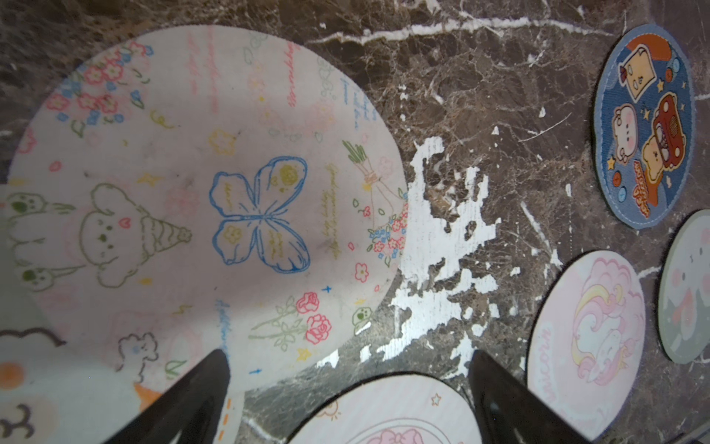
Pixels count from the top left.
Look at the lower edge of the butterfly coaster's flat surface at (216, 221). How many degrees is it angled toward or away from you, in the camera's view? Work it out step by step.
Normal (right, down, forward): x=0.37, y=0.06, z=-0.93
Result: Away by 3°.
